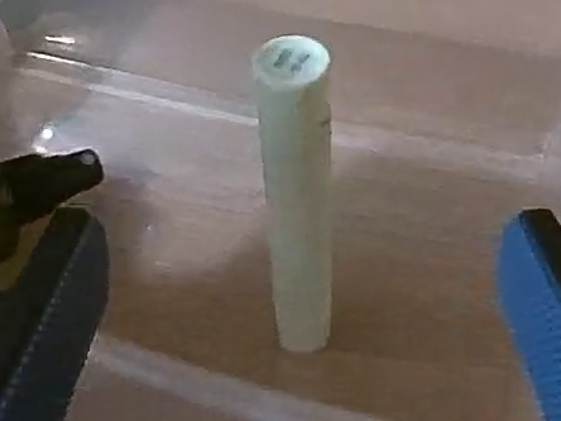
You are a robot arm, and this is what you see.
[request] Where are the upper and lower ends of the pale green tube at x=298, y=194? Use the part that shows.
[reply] x=288, y=35 and x=309, y=353
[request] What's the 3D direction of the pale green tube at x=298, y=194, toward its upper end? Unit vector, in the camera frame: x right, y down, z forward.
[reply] x=-0.06, y=-0.62, z=-0.78
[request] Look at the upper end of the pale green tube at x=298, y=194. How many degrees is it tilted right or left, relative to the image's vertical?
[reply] 4° left
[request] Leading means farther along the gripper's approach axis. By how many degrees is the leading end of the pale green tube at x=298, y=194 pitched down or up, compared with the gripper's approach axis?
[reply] 66° down
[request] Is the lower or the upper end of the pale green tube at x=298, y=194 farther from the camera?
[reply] lower
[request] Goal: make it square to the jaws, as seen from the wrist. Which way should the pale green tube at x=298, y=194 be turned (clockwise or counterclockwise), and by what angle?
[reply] turn it 3° clockwise
